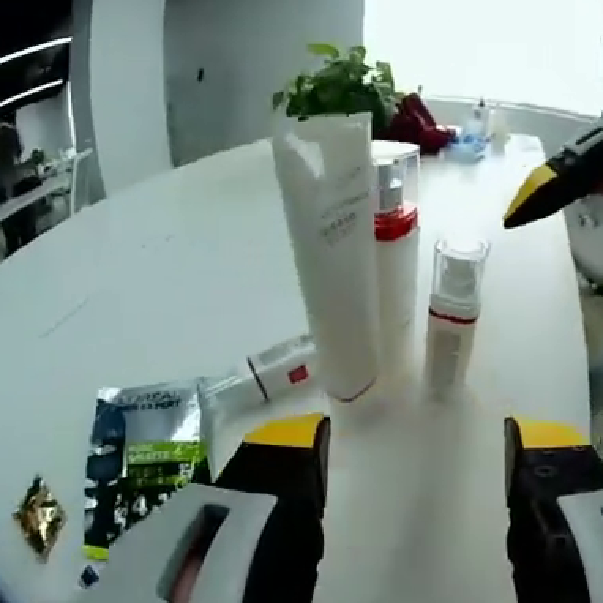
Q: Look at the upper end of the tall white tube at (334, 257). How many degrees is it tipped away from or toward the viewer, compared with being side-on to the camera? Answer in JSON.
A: {"direction": "toward", "degrees": 33}
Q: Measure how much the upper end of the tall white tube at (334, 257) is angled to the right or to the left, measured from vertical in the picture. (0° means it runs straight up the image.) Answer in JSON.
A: {"direction": "left", "degrees": 8}
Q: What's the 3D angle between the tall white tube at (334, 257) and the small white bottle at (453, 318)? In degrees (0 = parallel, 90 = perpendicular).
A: 5°.
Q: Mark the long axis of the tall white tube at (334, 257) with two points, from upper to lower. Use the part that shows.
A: (319, 115) and (358, 398)
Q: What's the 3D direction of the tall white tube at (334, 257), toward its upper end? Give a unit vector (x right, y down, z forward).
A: [-0.19, -0.81, -0.55]
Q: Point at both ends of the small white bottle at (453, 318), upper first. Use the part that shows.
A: (464, 237) and (440, 397)
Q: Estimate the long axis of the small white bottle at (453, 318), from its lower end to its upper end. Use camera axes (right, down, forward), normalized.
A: [-0.11, -0.84, -0.52]
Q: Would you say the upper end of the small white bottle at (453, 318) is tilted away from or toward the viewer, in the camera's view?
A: Toward.
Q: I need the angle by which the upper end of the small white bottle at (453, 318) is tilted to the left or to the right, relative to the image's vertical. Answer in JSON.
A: {"direction": "right", "degrees": 8}
